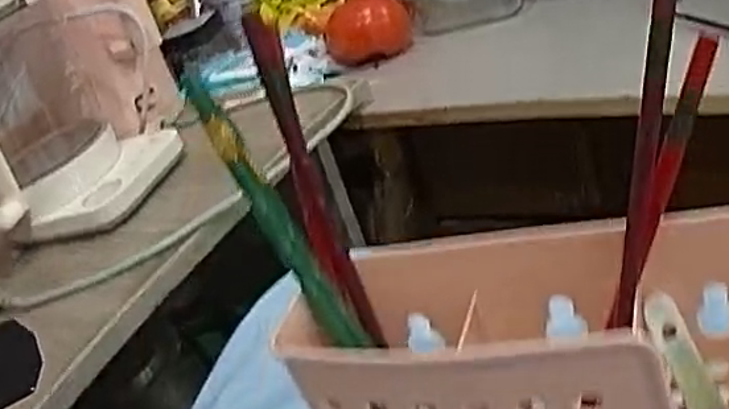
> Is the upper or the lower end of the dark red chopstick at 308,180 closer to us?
the upper end
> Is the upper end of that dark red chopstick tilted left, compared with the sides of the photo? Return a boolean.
true
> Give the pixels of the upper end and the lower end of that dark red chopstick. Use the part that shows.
251,9 and 372,351
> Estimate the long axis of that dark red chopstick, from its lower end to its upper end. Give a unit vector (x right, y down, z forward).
[-0.33, -0.92, -0.22]
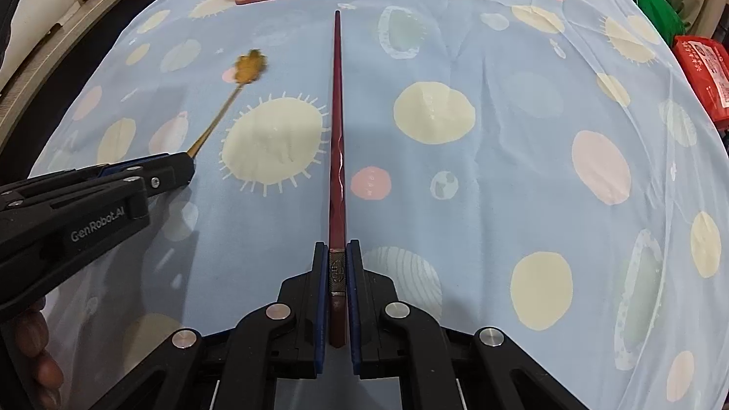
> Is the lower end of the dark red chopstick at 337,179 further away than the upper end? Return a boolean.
false
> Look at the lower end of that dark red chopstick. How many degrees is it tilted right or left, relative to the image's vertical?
0°
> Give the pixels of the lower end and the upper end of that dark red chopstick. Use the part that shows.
337,347 and 337,11
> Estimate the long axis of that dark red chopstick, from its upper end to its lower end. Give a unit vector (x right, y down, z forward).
[0.05, 0.88, -0.47]
